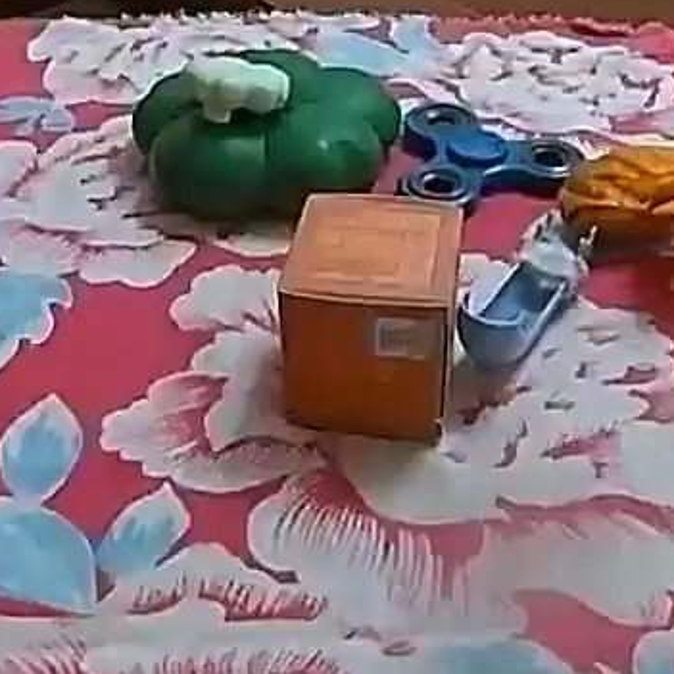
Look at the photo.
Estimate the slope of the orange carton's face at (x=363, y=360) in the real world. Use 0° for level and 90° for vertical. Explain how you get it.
Normal (right, down, forward): (-0.17, 0.57, -0.81)
Up: (0.00, -0.78, -0.63)
Result: 86°
